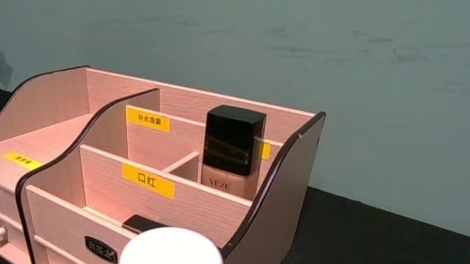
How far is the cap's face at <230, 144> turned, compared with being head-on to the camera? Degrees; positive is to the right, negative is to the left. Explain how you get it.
Normal (right, down, forward): (-0.39, 0.26, -0.88)
Result: -25
